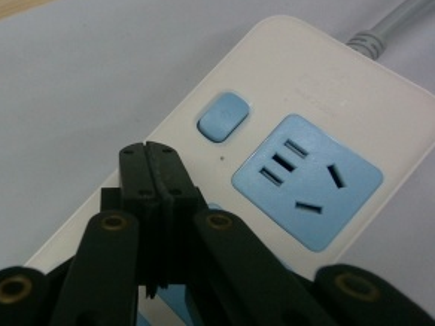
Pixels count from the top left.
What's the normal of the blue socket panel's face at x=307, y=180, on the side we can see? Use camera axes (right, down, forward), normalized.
x=0.11, y=-0.26, z=-0.96
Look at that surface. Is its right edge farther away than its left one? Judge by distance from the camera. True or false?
True.
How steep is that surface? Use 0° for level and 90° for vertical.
0°.
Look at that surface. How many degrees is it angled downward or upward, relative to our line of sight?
13° up.
